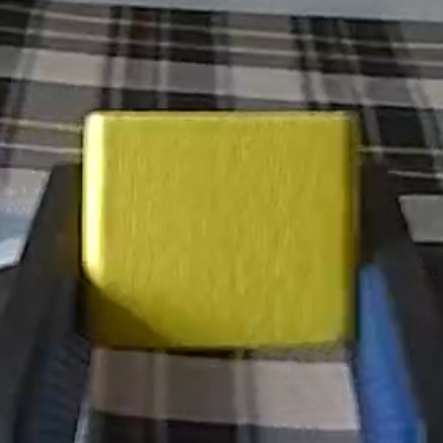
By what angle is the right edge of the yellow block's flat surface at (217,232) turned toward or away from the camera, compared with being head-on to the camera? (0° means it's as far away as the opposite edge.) Away by 1 degree
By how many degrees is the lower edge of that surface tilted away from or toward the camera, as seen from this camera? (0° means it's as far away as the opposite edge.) Away by 6 degrees
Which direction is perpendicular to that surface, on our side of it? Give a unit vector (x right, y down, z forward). x=0.02, y=0.09, z=-1.00
